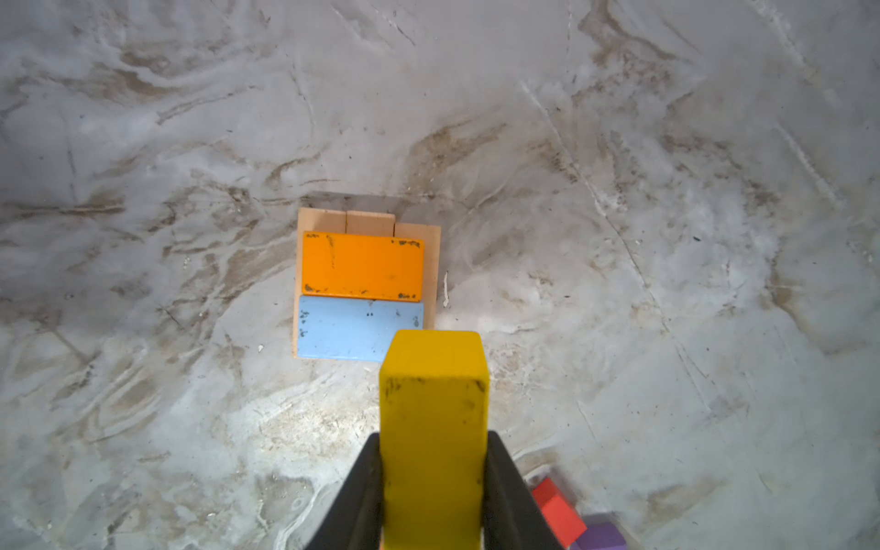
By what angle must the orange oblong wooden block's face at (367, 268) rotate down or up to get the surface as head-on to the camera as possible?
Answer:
turn it 4 deg up
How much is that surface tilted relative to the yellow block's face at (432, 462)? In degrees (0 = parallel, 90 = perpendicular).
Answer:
5 deg
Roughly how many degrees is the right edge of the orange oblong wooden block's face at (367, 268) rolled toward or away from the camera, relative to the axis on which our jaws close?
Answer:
3 deg away
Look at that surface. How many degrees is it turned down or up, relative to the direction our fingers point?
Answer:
22 deg up
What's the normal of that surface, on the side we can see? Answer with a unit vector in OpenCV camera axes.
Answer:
[0.09, 0.09, -0.99]
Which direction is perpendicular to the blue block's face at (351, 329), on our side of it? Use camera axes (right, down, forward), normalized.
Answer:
[0.09, 0.09, -0.99]
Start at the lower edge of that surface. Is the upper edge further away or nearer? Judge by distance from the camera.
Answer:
nearer
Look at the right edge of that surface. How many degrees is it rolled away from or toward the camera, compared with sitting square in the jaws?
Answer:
3 deg away
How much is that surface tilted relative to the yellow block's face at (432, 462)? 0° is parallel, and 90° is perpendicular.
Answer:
5 deg
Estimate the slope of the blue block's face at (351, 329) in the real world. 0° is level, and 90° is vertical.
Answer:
0 deg
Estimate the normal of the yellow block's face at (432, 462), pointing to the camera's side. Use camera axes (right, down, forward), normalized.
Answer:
[0.02, 0.14, -0.99]
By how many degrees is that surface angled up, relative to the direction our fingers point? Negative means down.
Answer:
19
